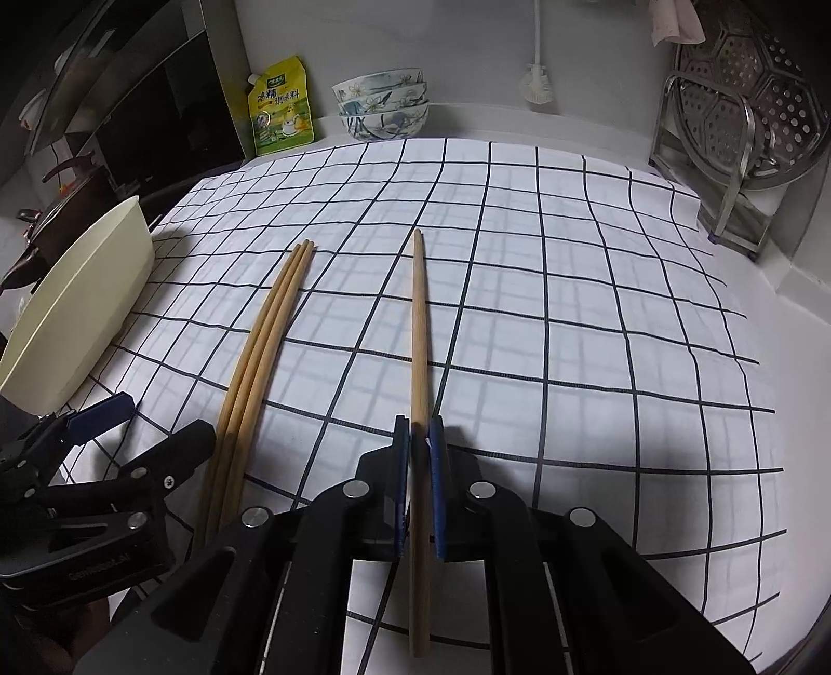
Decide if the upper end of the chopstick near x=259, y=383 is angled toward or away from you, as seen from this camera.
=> away
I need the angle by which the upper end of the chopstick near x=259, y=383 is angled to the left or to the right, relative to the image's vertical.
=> 16° right
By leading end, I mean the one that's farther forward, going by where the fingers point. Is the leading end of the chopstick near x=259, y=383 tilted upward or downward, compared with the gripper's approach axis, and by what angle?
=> 41° up
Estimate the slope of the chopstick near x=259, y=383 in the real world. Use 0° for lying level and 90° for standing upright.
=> 1°
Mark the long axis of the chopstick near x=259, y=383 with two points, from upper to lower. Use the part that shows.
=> x=312, y=242 and x=228, y=529
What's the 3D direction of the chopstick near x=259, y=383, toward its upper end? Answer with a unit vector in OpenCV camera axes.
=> (0.04, -0.80, 0.60)
